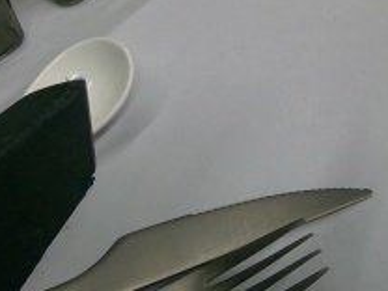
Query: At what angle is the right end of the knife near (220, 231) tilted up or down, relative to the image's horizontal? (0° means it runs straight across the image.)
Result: Up by 17°
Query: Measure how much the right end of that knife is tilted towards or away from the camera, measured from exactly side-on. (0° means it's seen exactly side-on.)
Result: Away by 8°
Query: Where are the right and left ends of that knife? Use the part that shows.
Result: (369, 185) and (50, 282)
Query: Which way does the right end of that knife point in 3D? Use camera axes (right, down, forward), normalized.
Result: x=0.97, y=-0.22, z=0.10
